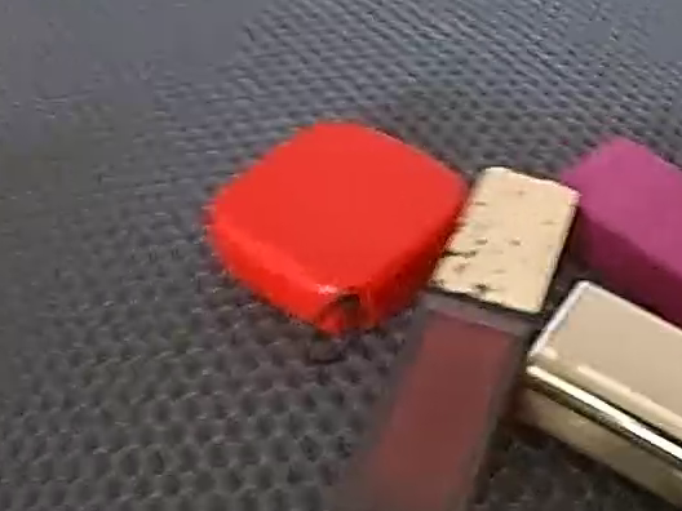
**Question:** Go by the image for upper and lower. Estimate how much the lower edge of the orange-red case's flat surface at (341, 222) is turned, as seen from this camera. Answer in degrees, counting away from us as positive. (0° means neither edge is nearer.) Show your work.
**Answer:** Normal (right, down, forward): [-0.05, -0.67, -0.74]
Result: -44

